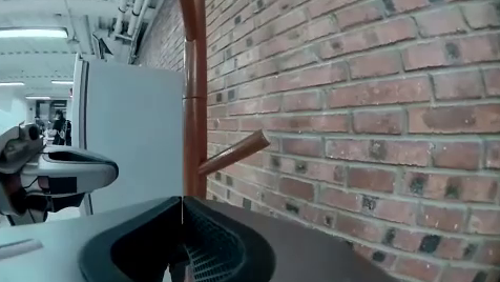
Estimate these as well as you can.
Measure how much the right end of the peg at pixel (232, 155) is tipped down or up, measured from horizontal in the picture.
up by 28 degrees
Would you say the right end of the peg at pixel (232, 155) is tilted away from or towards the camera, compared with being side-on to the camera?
towards
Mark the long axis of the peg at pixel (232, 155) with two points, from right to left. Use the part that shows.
(266, 136) and (198, 172)
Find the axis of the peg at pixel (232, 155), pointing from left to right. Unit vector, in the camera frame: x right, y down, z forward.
x=0.80, y=-0.46, z=-0.38
